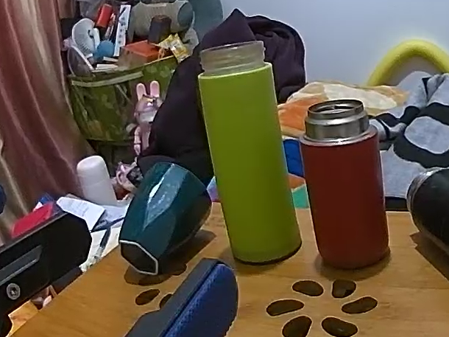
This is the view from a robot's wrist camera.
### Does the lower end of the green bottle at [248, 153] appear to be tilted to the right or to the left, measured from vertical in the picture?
right

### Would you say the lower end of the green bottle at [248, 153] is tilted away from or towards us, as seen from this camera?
away

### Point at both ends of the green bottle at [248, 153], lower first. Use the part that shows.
[272, 261] and [230, 44]

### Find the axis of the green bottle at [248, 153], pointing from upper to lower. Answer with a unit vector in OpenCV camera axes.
x=0.21, y=0.93, z=0.30

